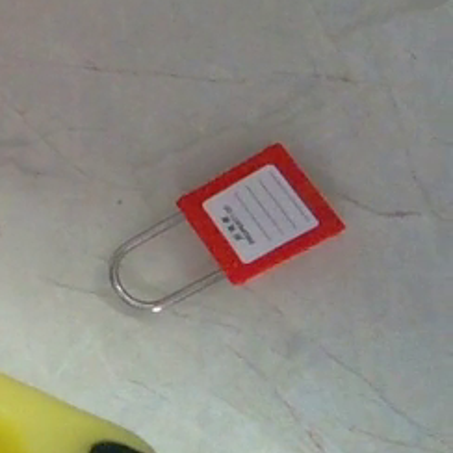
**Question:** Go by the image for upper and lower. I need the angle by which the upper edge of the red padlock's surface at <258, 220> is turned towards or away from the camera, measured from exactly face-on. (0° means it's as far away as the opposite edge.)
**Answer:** 2 deg towards the camera

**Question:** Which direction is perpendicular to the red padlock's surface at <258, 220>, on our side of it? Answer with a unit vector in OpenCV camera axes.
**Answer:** x=-0.02, y=0.04, z=-1.00

